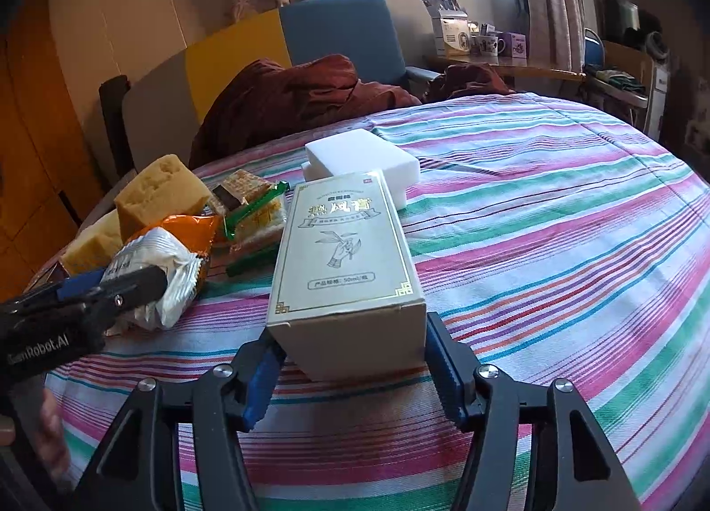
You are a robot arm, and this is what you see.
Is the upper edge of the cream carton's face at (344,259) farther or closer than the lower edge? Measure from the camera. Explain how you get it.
Normal (right, down, forward): x=-0.18, y=-0.72, z=-0.68
Result: farther
